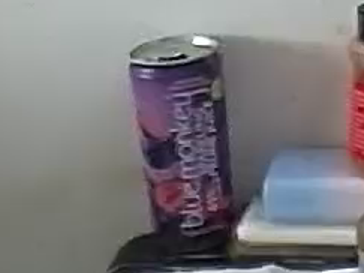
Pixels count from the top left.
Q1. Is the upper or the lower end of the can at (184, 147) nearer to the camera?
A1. the upper end

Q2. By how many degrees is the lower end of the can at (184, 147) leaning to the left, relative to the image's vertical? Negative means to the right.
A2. -10

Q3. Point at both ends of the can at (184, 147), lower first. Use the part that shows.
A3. (204, 257) and (164, 38)

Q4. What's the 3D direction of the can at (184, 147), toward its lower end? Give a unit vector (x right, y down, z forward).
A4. x=0.17, y=0.91, z=0.38

